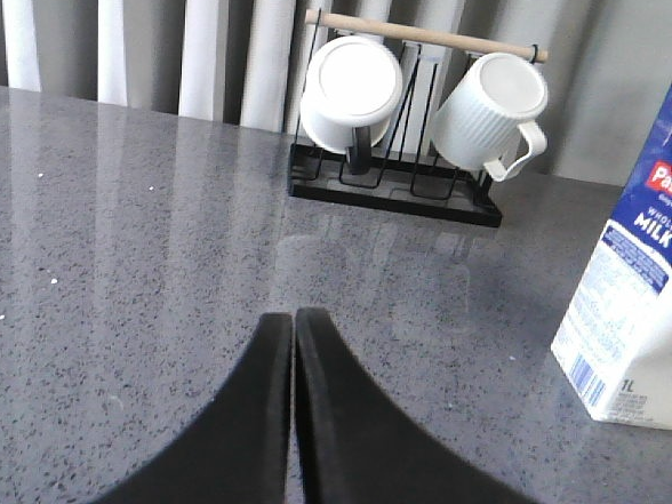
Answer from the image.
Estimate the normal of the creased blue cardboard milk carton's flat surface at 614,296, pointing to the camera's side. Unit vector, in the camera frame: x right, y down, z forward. x=-0.98, y=-0.10, z=-0.17
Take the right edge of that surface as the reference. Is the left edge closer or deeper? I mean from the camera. Deeper.
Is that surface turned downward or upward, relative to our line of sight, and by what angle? Up by 6 degrees.
